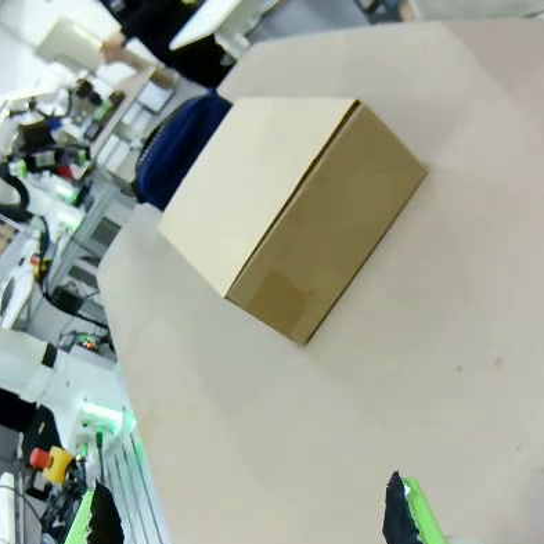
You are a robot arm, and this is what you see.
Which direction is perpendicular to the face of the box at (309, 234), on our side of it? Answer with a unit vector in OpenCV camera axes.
(0.36, 0.30, -0.89)
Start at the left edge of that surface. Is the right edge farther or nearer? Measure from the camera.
Farther.
